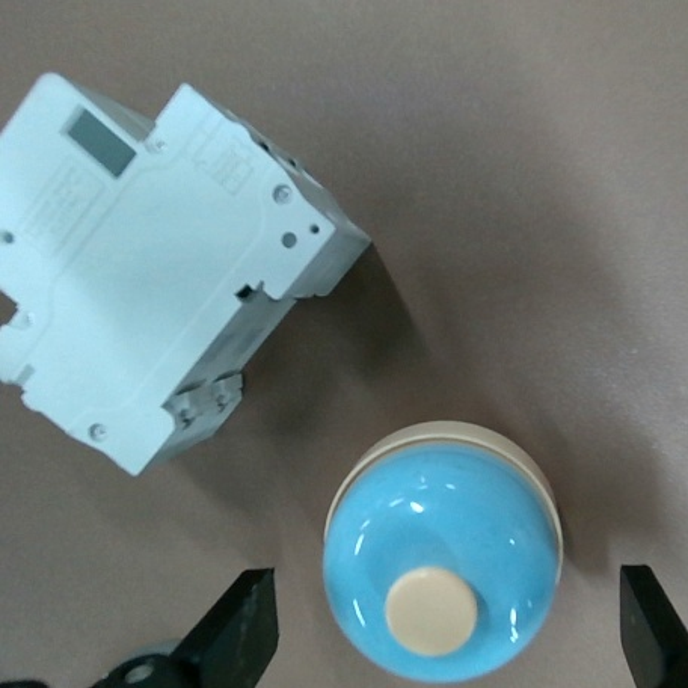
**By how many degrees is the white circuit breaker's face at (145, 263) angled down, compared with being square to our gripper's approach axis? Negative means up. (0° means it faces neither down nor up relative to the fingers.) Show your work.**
Normal (right, down, forward): [-0.25, 0.09, -0.96]
Fingers: [0.23, -0.08, 0.97]
Result: 1

